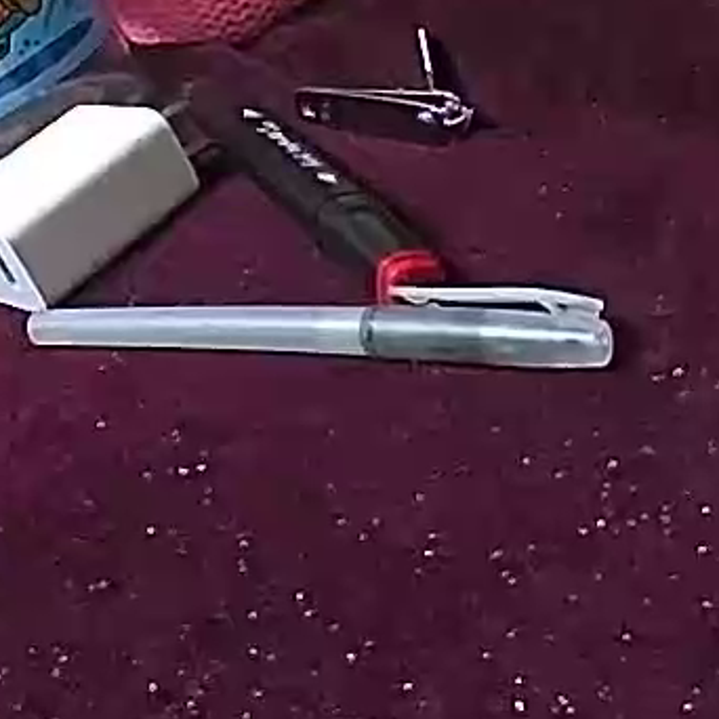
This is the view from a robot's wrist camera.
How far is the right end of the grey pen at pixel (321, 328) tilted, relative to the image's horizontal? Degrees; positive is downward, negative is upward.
0
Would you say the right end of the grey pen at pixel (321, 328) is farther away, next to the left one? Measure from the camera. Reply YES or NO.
NO
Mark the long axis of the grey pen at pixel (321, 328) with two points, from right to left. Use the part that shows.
(612, 333) and (29, 335)
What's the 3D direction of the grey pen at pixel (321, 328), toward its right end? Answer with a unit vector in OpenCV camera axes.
[0.83, 0.01, -0.56]
